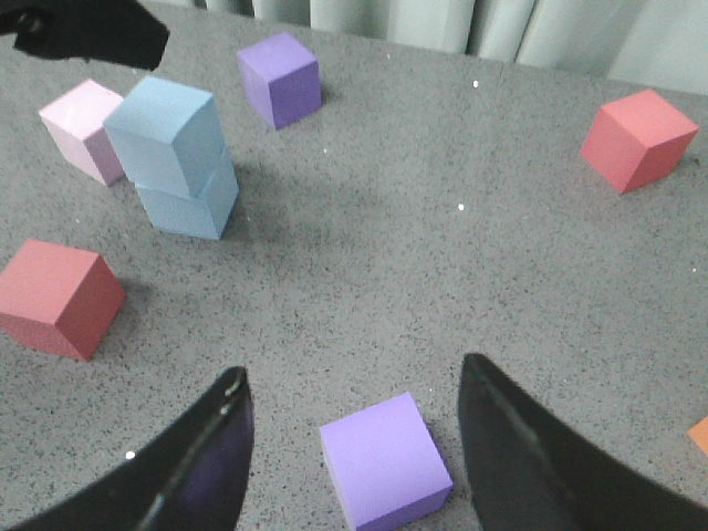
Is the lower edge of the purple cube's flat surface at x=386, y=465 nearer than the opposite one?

yep

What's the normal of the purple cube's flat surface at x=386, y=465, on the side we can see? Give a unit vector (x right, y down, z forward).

[0.00, -0.57, -0.82]

